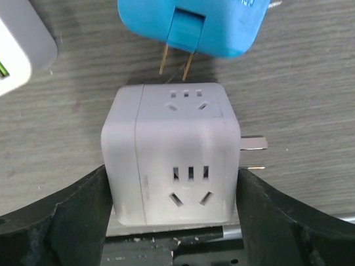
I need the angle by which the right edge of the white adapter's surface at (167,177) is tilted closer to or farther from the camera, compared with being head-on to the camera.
Closer by 2 deg.
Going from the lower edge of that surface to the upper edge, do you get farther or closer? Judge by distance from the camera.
Closer.
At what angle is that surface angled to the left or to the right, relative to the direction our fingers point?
Right by 1 deg.
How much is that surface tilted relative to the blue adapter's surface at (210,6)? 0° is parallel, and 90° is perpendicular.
4 deg.
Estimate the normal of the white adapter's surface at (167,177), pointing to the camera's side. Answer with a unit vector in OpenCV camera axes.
[0.00, 0.46, -0.89]
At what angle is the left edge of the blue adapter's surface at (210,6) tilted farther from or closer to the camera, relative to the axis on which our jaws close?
Farther by 2 deg.
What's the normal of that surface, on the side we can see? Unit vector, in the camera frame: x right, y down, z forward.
[-0.04, 0.51, -0.86]
